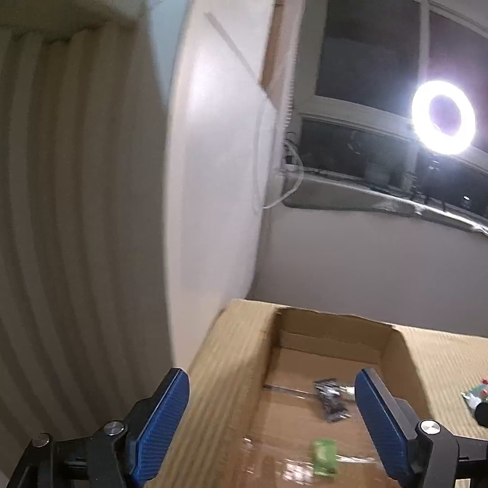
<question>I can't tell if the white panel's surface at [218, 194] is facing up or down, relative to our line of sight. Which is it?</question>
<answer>down</answer>
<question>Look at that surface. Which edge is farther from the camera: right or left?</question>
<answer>right</answer>
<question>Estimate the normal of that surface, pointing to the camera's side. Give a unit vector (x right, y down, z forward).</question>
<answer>[0.98, 0.14, -0.15]</answer>
